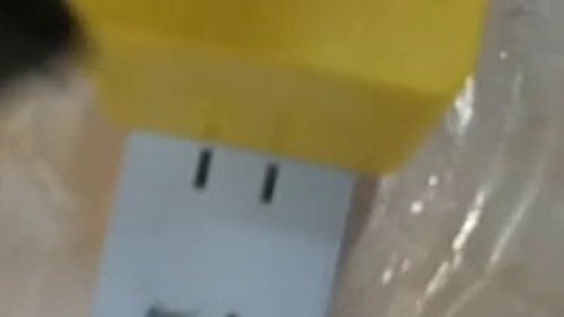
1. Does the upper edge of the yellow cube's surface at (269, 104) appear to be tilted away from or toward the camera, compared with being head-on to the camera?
Toward the camera
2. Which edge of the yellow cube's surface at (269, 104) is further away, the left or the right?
The left edge
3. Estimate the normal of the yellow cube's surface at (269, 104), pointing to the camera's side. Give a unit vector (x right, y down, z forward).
(-0.18, 0.96, -0.23)
